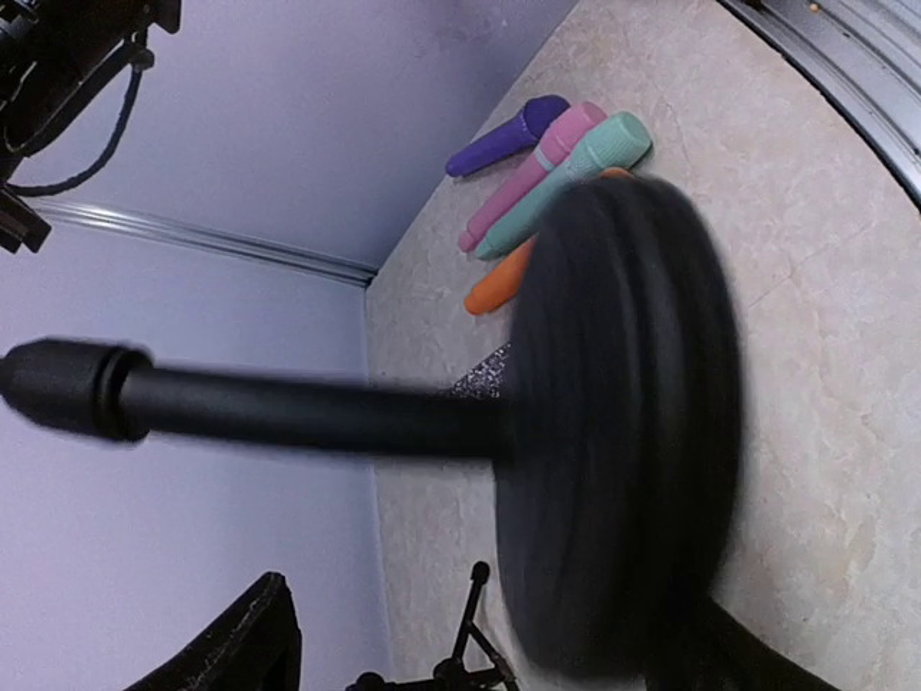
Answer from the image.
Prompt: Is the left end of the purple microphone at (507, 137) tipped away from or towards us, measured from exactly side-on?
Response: Away from us

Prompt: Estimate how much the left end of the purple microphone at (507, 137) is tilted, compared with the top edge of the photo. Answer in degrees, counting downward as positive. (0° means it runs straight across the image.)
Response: 32

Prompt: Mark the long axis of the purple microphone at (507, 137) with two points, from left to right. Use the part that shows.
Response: (448, 175) and (566, 100)

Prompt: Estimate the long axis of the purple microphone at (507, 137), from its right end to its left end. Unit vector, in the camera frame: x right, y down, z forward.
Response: x=-0.41, y=-0.04, z=0.91

